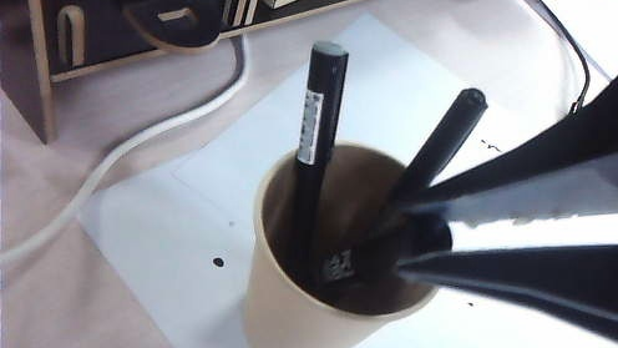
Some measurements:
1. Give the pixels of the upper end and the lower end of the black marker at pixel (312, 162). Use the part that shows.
(330, 42) and (293, 281)
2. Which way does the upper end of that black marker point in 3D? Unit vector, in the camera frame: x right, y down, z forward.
(0.13, -0.86, -0.49)
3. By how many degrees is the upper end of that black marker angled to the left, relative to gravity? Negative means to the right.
15
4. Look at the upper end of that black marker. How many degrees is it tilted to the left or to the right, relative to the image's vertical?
Right by 9 deg.
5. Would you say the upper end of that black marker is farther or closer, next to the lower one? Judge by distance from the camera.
Closer.
